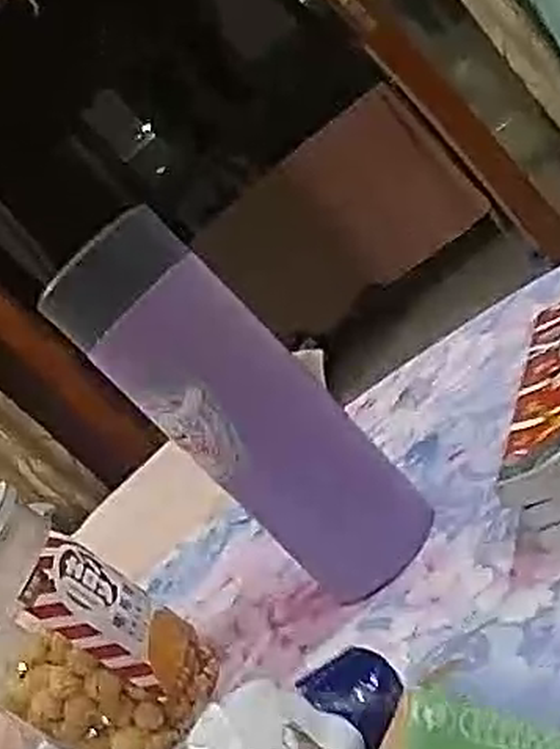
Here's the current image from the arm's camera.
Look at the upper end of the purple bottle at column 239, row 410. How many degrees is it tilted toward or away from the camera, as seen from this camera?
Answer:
toward by 7°
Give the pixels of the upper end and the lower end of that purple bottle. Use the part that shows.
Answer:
column 82, row 249 and column 395, row 576
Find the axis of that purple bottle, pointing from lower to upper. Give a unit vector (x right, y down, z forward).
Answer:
[-0.67, -0.73, -0.11]
